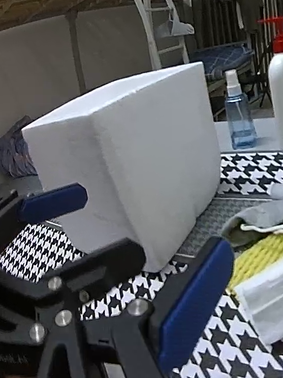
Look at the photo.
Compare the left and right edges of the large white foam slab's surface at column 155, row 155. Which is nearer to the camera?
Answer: the left edge
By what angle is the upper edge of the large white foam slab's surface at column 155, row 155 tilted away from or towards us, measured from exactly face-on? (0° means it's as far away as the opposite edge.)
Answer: 0°
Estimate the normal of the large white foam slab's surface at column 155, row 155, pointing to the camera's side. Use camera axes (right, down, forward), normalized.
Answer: x=0.70, y=0.04, z=-0.71
